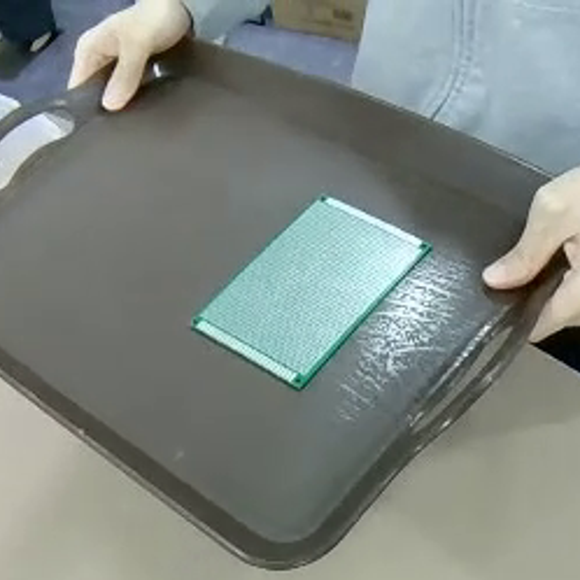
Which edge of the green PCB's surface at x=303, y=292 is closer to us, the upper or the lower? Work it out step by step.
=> Normal (right, down, forward): [-0.16, -0.62, -0.76]
Result: the lower edge
